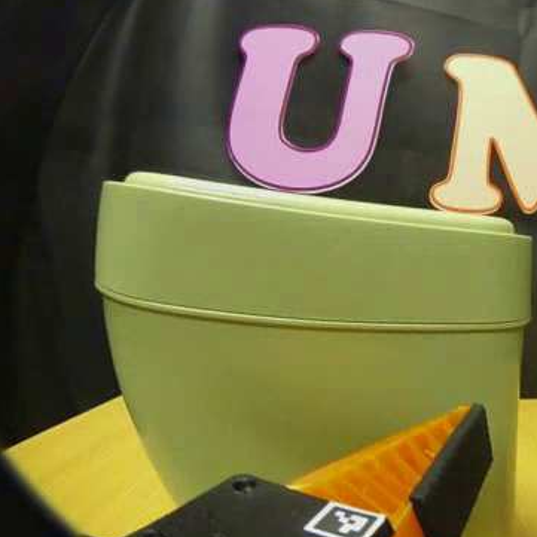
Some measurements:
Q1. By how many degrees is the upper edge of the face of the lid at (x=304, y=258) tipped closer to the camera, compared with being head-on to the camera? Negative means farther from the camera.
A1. 5

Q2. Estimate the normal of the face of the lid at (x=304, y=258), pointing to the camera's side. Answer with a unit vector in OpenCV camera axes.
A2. (-0.17, 0.10, -0.98)

